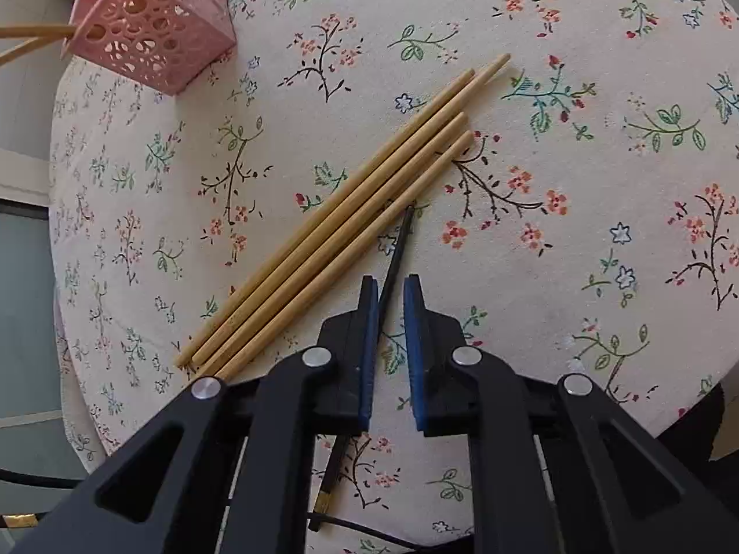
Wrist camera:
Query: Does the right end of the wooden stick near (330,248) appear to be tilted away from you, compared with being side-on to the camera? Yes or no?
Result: No.
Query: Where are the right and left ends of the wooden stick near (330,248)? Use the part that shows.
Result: (466,115) and (196,380)
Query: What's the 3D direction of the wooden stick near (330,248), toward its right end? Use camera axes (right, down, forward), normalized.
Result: (0.70, -0.65, -0.29)
